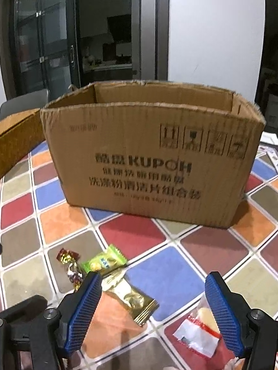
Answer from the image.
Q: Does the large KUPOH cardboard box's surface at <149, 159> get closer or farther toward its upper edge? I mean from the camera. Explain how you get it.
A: Normal (right, down, forward): (-0.25, 0.62, -0.74)
Result: closer
